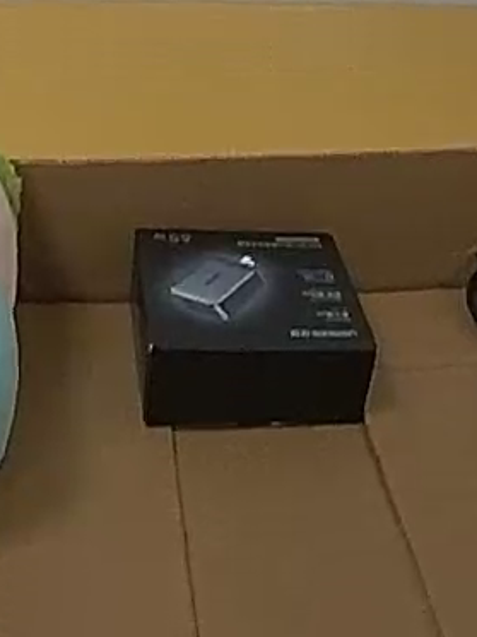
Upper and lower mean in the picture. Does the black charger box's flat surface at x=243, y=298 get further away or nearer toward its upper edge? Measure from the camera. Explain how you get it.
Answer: Normal (right, down, forward): x=0.11, y=-0.80, z=-0.59
Result: further away
